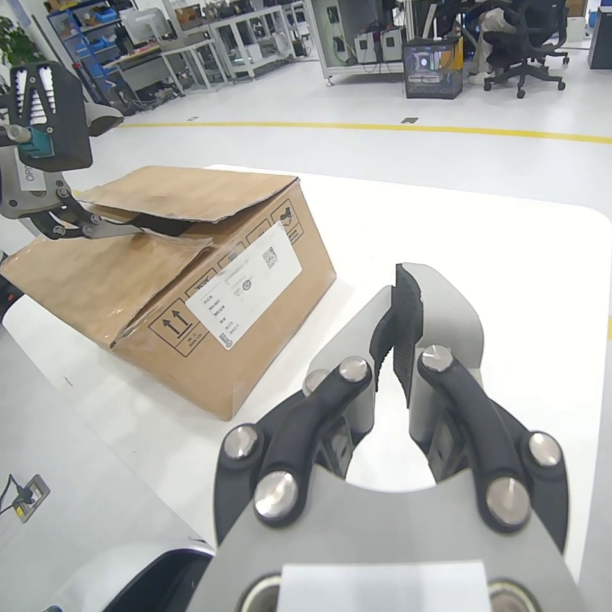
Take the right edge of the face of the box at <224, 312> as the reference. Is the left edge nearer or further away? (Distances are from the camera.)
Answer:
nearer
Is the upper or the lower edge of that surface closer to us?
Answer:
the upper edge
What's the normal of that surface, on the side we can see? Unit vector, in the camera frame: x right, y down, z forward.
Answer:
[0.74, 0.25, -0.62]
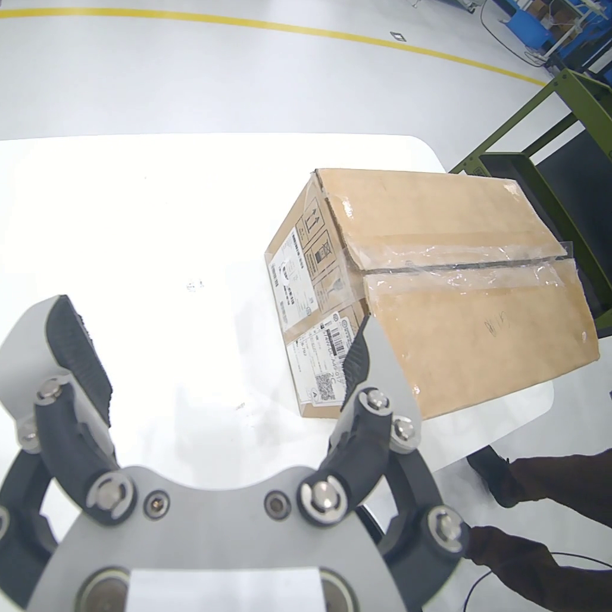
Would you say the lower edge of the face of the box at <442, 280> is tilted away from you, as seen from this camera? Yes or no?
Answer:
no
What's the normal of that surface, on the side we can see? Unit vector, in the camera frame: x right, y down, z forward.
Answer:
[0.44, -0.34, -0.83]
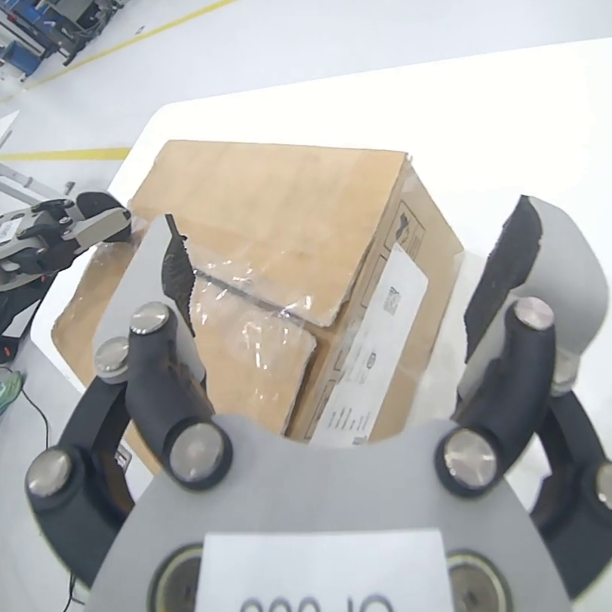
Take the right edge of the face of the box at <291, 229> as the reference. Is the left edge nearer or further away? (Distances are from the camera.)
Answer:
further away
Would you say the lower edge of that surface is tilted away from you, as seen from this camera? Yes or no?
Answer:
no
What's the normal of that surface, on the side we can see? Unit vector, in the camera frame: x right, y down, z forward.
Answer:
[-0.55, -0.29, -0.78]
